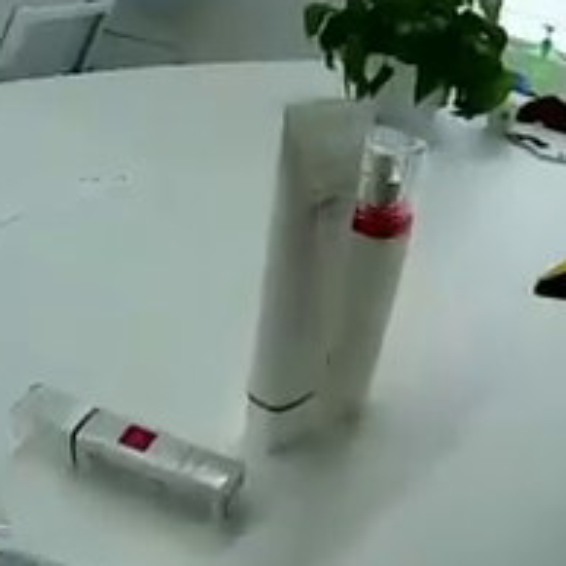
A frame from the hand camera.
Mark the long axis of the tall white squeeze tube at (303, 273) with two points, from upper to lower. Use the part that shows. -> (331, 98) and (274, 449)
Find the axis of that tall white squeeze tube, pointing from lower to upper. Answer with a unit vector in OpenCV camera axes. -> (0.13, -0.88, -0.45)
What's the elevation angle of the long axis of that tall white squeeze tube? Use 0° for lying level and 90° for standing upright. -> 88 degrees
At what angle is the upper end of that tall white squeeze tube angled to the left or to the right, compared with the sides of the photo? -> 9 degrees right
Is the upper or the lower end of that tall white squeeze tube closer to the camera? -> upper
